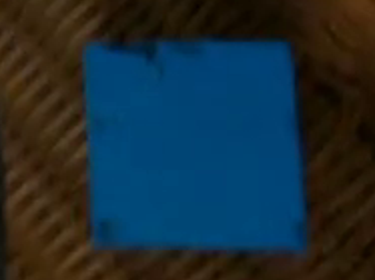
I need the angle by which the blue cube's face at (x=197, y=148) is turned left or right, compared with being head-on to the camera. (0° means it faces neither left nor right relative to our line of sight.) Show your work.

Normal (right, down, forward): x=0.03, y=0.00, z=-1.00
Result: Right by 2°

